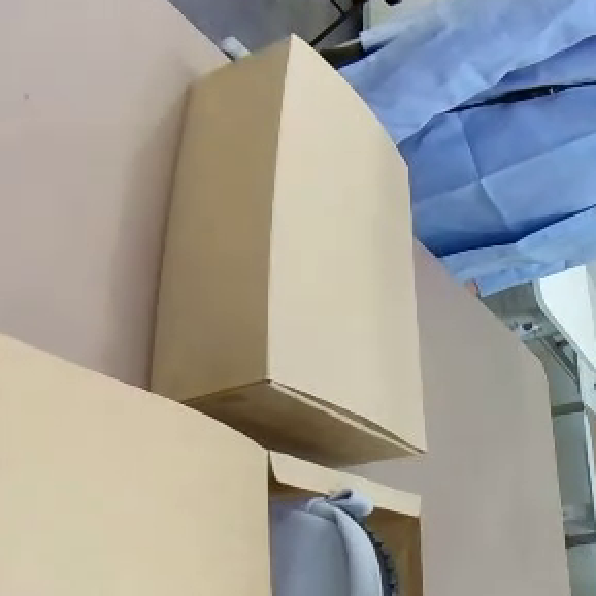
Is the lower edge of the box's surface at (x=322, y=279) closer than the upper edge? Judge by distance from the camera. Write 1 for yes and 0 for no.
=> 1
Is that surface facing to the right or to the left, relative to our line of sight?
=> To the right
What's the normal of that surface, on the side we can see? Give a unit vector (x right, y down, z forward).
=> [0.82, -0.24, -0.52]
